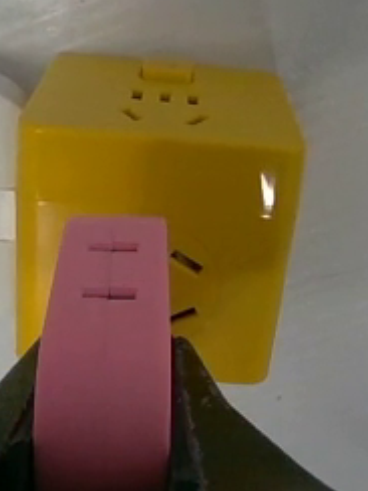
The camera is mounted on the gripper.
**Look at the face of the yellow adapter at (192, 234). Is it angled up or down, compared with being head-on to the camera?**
Down.

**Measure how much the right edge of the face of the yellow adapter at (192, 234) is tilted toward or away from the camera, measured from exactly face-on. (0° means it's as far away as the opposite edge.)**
Away from the camera by 3°.

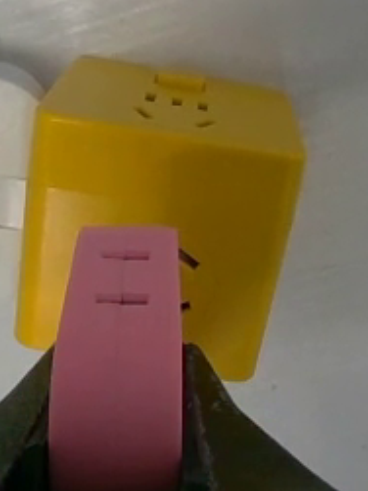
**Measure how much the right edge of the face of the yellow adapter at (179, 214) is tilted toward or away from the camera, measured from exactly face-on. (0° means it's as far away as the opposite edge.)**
Away from the camera by 2°.

